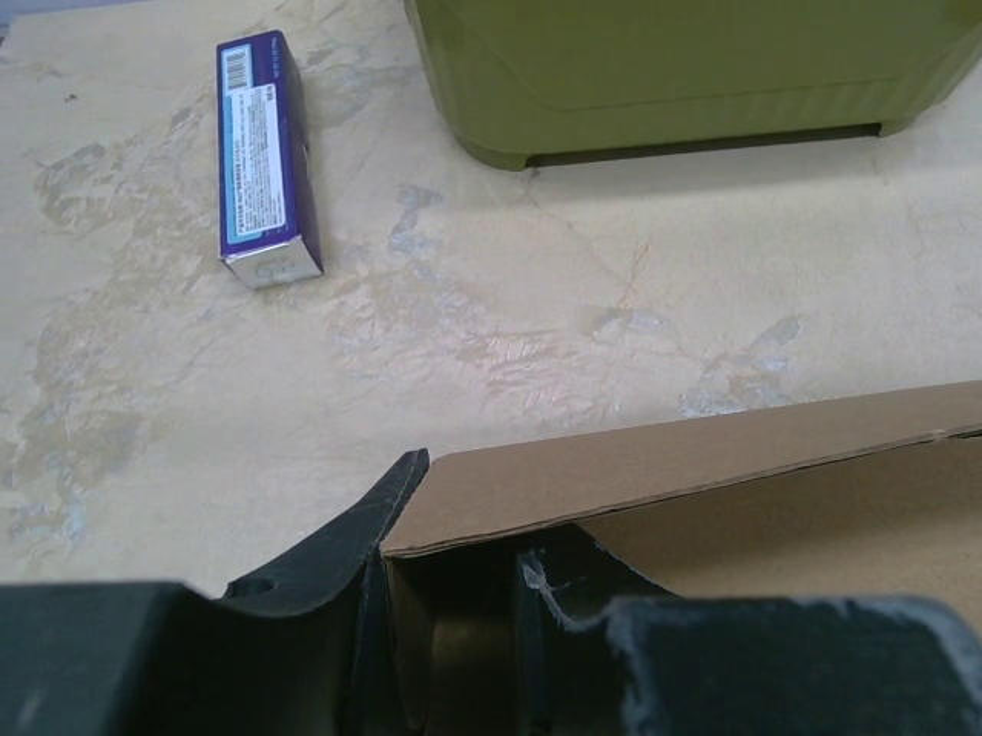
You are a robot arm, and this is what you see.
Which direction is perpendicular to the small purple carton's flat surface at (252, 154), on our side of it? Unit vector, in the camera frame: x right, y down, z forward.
(-0.10, -0.39, -0.92)
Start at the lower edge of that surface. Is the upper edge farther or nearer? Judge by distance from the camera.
farther
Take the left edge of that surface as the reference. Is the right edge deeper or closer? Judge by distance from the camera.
closer
